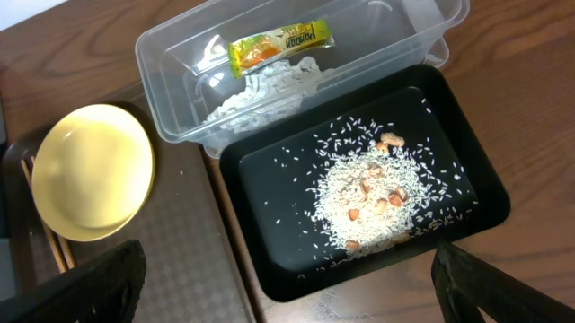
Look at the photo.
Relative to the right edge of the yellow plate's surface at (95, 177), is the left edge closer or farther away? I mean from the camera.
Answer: Farther away.
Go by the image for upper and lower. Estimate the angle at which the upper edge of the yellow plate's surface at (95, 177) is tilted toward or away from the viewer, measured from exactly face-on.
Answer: 7 degrees away from the viewer.
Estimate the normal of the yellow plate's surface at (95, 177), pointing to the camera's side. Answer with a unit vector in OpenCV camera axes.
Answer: x=-0.15, y=-0.13, z=-0.98
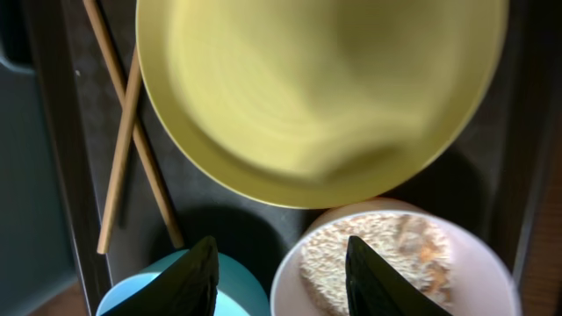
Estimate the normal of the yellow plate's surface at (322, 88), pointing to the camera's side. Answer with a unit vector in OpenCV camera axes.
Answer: x=-0.14, y=0.23, z=-0.96
